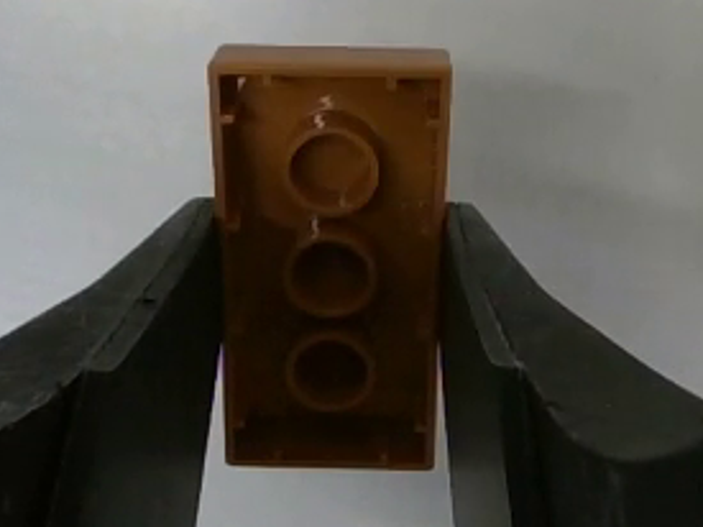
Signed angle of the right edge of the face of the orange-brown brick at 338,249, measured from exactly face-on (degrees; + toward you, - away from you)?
-2
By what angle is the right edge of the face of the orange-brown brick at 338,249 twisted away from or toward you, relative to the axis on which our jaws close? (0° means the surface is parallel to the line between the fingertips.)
away by 4 degrees
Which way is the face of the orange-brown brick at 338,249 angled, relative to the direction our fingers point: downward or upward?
up
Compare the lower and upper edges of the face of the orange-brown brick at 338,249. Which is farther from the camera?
lower
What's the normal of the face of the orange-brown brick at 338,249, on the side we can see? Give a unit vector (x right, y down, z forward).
x=0.04, y=0.47, z=-0.88
